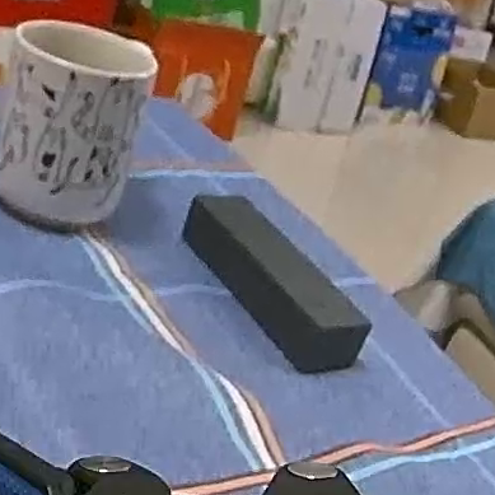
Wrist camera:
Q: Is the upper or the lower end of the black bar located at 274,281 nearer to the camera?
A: the lower end
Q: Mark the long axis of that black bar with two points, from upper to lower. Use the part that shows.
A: 193,198 and 352,367
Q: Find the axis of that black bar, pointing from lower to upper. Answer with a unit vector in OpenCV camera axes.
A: x=-0.59, y=-0.55, z=0.60
